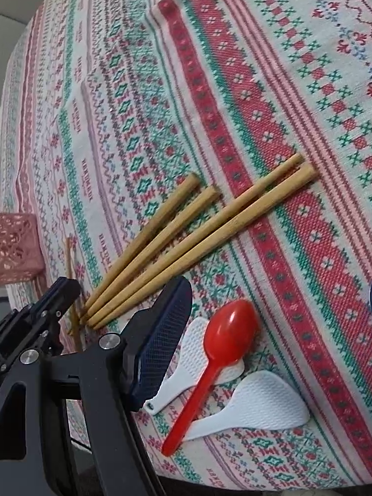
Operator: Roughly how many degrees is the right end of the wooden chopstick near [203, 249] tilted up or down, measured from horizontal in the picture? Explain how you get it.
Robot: Ends: right [314, 168]; left [94, 328]
Result: Up by 36°
